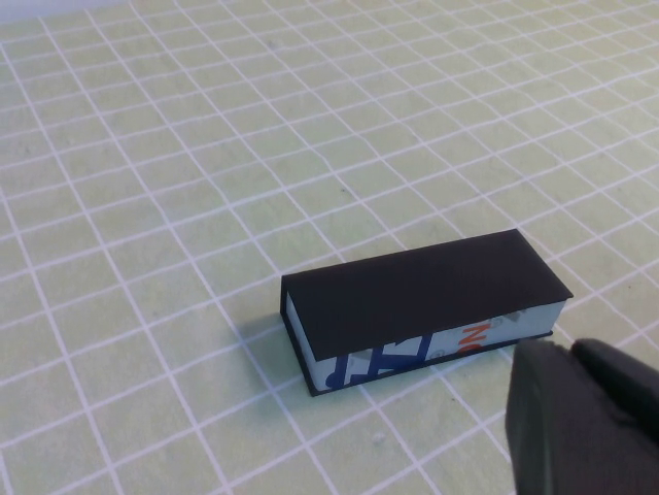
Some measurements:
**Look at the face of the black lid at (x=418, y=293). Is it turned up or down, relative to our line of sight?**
Up

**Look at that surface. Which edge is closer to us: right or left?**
Left

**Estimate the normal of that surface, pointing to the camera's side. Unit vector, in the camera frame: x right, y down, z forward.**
[0.07, -0.67, -0.74]

